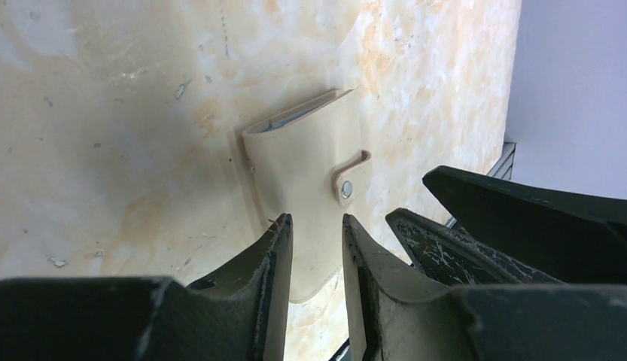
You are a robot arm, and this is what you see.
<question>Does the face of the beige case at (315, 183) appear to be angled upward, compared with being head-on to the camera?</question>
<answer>no</answer>
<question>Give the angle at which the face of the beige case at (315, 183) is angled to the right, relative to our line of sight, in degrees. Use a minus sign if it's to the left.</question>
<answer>49</answer>
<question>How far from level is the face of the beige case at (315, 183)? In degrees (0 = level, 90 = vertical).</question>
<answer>2 degrees</answer>
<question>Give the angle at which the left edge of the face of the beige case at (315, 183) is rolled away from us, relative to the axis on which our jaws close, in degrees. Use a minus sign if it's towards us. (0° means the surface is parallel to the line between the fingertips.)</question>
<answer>-47</answer>
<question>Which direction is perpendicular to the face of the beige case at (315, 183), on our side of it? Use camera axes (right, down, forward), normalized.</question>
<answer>(0.72, 0.24, -0.65)</answer>
